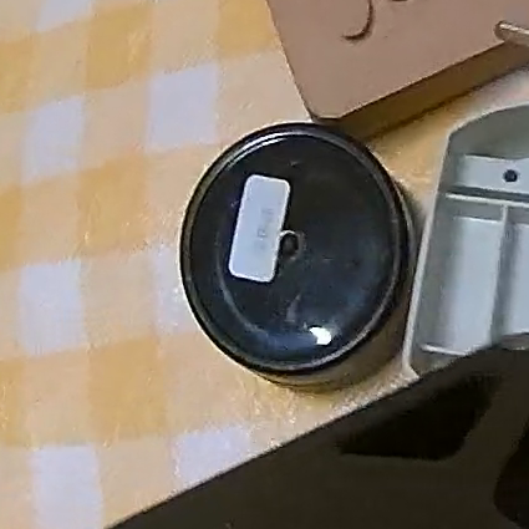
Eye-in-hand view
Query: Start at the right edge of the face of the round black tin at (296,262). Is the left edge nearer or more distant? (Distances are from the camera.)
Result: more distant
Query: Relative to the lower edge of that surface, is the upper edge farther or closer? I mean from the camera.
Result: farther
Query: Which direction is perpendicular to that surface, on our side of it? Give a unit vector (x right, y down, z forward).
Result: [-0.37, -0.24, -0.90]
